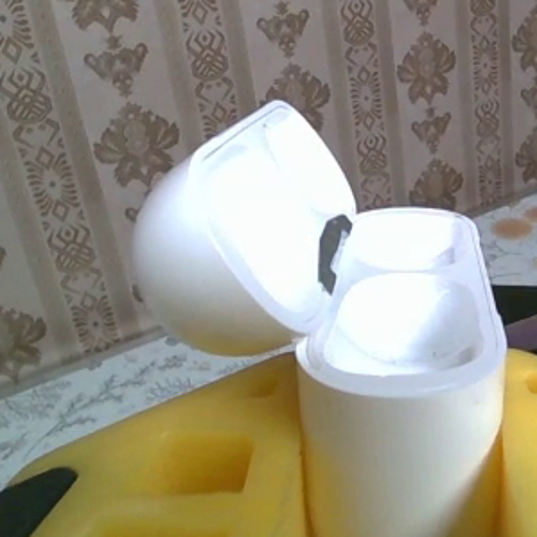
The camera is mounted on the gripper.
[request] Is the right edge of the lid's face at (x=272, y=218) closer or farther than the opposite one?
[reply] farther
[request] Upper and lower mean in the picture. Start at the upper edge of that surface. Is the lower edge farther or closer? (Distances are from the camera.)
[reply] closer
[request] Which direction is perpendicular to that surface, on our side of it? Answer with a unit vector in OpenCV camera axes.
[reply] [0.79, -0.49, -0.35]
